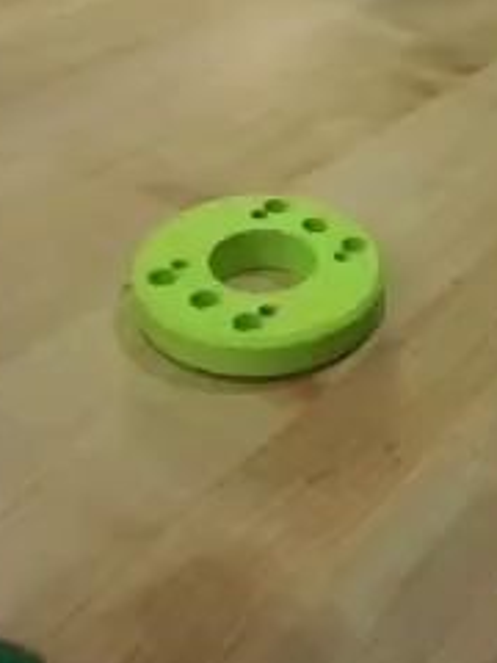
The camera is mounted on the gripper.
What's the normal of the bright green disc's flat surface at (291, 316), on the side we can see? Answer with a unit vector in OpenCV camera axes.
x=-0.05, y=-0.72, z=-0.69
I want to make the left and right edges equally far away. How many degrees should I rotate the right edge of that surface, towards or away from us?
turn it 2 degrees away from us
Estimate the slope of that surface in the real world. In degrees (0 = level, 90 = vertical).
1 degree
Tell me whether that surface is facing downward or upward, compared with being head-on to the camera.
up
